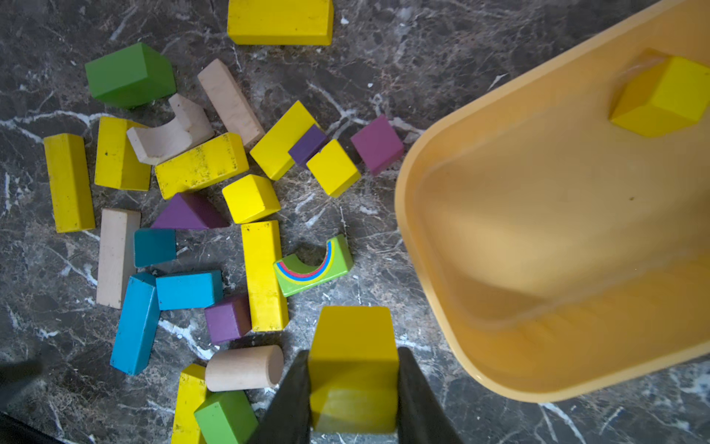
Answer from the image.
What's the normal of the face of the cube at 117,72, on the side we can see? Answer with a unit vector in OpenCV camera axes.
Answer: (-0.14, 0.06, -0.99)
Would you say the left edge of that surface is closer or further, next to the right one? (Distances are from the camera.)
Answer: Further.
